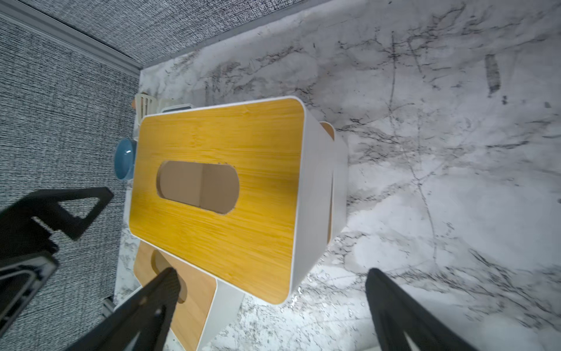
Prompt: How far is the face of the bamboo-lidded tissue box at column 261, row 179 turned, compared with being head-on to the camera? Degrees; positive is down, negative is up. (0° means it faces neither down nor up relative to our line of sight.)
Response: -4

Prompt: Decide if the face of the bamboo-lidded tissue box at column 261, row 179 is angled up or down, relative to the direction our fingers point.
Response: up

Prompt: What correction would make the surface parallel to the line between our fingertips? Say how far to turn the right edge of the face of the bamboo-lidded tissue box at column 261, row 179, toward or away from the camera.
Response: turn it 30 degrees away from the camera

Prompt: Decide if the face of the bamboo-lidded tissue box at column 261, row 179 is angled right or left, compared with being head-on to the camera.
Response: left

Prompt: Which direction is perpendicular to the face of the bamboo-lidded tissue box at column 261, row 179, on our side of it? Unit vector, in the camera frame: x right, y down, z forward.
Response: (-0.47, -0.07, -0.88)

